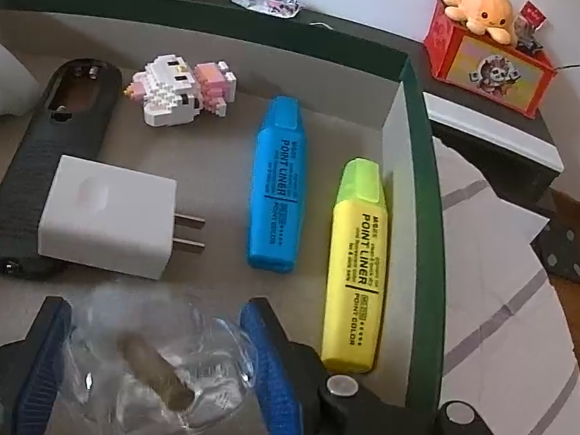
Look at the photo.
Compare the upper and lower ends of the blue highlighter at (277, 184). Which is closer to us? the lower end
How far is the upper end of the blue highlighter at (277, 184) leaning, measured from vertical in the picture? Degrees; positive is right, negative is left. 4
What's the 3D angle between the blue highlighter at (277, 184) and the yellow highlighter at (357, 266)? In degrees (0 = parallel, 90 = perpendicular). 4 degrees
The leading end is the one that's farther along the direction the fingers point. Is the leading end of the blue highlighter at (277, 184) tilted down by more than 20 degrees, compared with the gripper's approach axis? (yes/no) no
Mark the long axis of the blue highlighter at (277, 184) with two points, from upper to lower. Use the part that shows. (282, 96) and (269, 271)
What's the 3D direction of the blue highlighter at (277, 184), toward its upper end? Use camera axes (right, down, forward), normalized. (0.05, -0.82, 0.56)
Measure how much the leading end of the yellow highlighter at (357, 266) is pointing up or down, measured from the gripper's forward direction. up by 42 degrees
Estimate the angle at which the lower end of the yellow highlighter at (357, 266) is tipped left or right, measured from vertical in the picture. left by 4 degrees
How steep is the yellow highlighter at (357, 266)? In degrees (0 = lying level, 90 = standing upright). 5 degrees
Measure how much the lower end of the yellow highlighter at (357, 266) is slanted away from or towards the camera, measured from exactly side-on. towards the camera by 31 degrees
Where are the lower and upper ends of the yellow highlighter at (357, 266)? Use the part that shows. (345, 372) and (361, 158)
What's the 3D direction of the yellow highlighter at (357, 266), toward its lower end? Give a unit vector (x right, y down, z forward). (-0.13, 0.81, -0.57)
